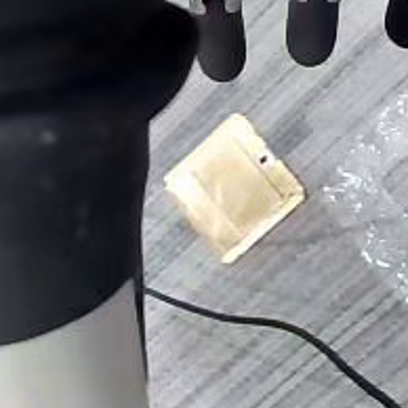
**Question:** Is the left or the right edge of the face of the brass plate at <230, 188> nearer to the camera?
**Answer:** right

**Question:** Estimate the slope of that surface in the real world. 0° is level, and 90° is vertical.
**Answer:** 1°

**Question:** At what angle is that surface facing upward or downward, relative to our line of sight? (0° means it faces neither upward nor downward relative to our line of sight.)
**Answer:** down by 3°

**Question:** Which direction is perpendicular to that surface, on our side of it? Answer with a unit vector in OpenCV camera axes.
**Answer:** [-0.39, 0.07, -0.92]

